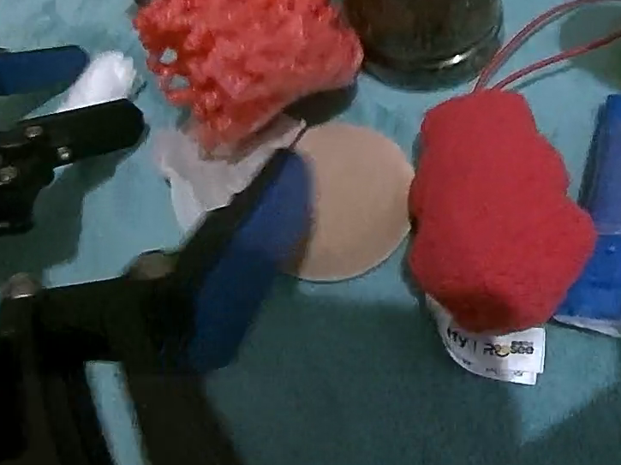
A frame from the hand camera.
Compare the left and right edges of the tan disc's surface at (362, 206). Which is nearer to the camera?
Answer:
right
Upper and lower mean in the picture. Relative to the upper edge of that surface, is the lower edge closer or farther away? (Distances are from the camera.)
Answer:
closer
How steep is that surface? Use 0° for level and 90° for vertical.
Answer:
8°
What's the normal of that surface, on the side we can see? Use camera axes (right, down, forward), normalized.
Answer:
x=-0.25, y=-0.36, z=-0.90
